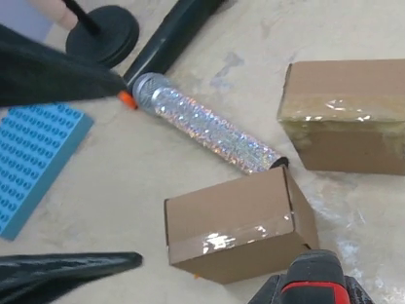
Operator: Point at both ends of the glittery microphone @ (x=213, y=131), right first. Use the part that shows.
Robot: (x=280, y=176) and (x=136, y=80)
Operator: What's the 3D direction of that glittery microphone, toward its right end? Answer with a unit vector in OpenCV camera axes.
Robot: x=0.62, y=0.43, z=-0.65
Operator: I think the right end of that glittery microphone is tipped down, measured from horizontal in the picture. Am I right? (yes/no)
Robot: Yes.
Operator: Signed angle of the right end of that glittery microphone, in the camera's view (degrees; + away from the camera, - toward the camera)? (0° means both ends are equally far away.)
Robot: -43
